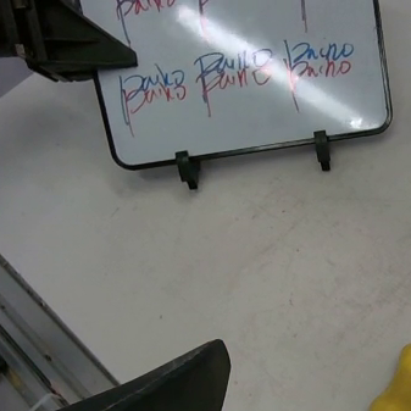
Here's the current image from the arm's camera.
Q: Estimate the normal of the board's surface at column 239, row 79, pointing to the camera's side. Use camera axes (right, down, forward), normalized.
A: x=-0.38, y=0.03, z=-0.92
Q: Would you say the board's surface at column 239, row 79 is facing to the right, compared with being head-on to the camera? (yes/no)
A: No
